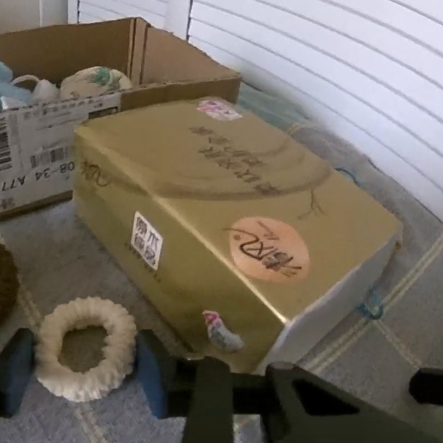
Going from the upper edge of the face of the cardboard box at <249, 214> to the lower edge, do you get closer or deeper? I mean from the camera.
Closer
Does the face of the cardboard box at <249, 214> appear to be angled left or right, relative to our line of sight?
Right
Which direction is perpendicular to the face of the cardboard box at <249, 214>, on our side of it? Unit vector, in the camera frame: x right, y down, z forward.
x=0.22, y=-0.74, z=-0.64
